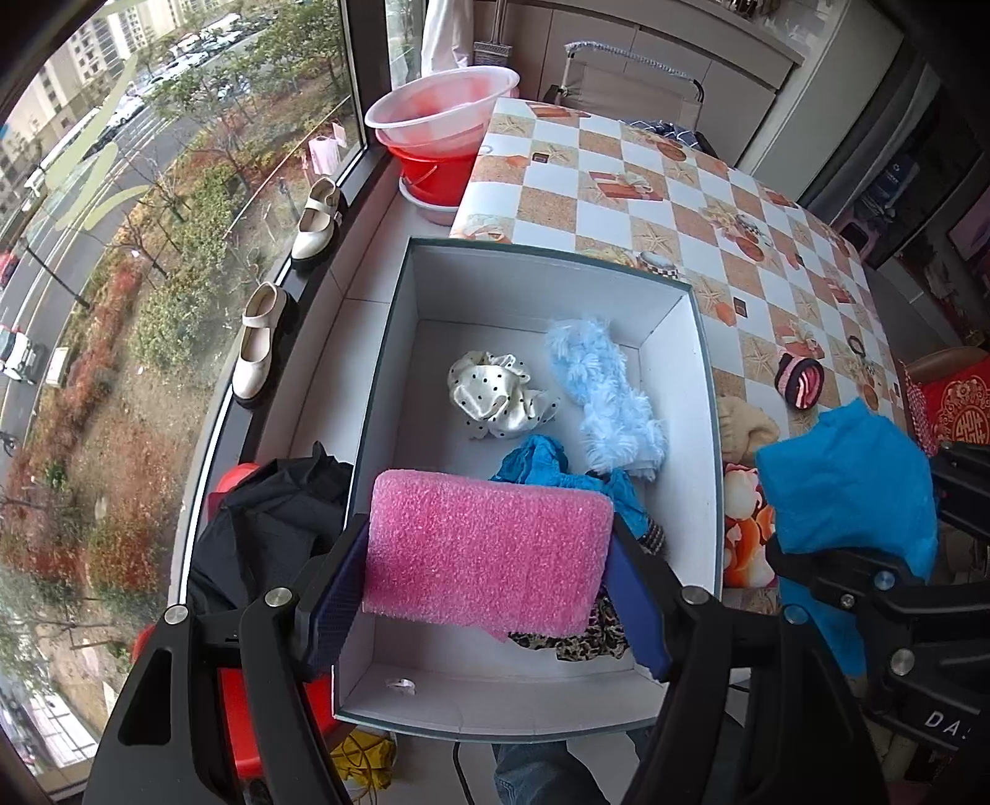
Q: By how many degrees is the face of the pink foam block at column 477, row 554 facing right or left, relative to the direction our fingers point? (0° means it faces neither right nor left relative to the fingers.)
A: right by 2 degrees
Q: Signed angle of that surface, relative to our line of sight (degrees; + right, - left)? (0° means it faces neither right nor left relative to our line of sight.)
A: 2
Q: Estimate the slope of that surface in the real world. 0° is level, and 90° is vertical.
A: 11 degrees
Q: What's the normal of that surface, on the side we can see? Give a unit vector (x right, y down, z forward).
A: x=0.08, y=-0.17, z=-0.98
